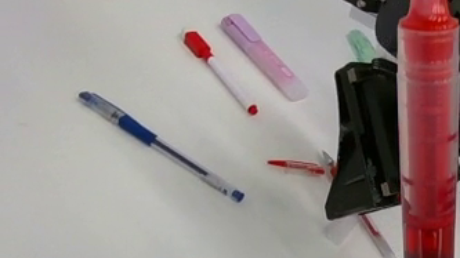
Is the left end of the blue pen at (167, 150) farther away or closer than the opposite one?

farther away

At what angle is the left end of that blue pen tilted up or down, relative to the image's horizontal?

up by 34 degrees

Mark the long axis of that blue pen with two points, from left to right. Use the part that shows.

(80, 92) and (242, 200)

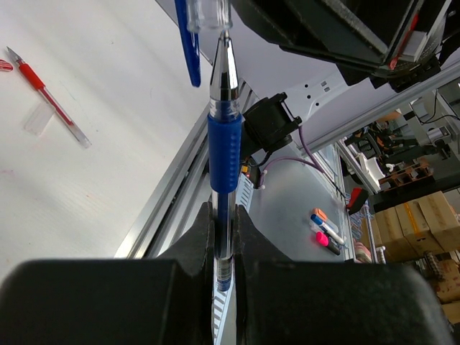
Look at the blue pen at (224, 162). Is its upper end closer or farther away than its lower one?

closer

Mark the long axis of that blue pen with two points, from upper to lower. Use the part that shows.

(225, 30) and (223, 290)

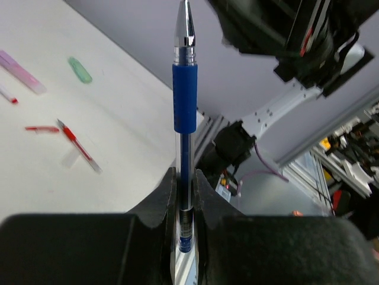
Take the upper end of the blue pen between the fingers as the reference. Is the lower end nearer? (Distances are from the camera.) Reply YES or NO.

NO

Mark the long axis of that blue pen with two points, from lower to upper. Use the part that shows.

(186, 252) and (183, 0)

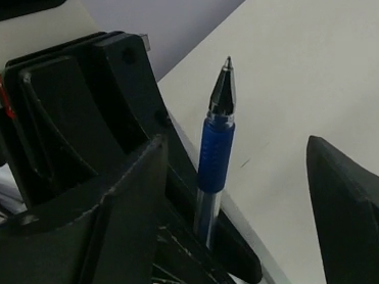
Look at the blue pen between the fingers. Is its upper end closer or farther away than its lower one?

closer

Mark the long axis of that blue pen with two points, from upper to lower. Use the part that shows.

(230, 57) and (201, 246)

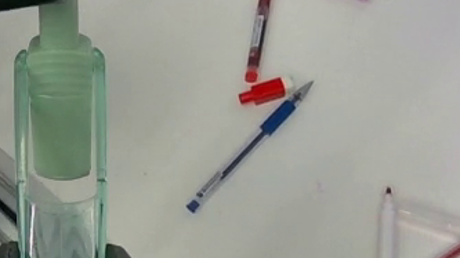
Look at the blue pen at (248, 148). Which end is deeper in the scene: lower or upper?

upper

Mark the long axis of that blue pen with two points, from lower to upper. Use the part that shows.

(188, 209) and (313, 82)

